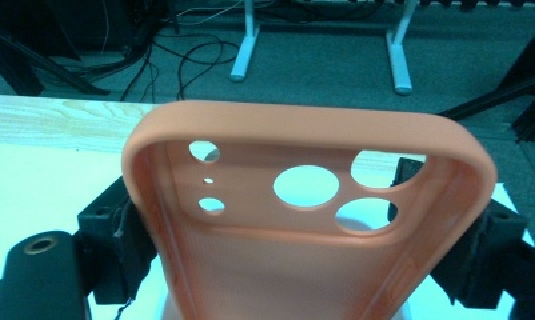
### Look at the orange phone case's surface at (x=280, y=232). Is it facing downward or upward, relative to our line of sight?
downward

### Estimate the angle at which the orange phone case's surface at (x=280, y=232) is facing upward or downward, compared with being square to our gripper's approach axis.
downward by 17°

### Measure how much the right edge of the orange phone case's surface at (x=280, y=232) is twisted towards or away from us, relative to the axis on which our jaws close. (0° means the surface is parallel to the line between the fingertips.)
towards us by 5°

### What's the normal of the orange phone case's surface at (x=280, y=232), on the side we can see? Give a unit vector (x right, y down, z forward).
(-0.05, 0.57, -0.82)

